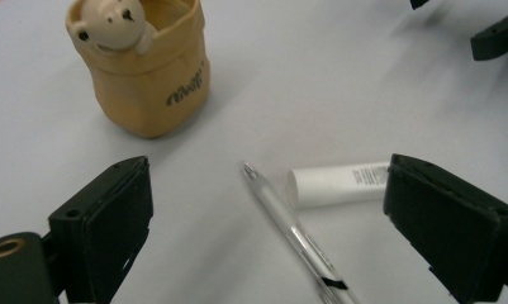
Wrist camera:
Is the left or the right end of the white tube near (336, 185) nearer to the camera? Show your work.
Ends: left (287, 189); right (391, 180)
Axis, right to left (right, down, forward): (-0.98, 0.07, -0.16)
Result: left

